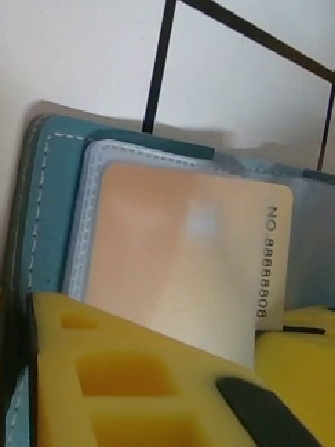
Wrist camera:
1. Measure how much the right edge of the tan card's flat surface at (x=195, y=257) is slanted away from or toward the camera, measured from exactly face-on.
47 degrees away.
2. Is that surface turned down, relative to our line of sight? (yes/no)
Yes.
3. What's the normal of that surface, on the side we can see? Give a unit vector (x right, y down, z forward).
x=0.69, y=0.13, z=-0.71
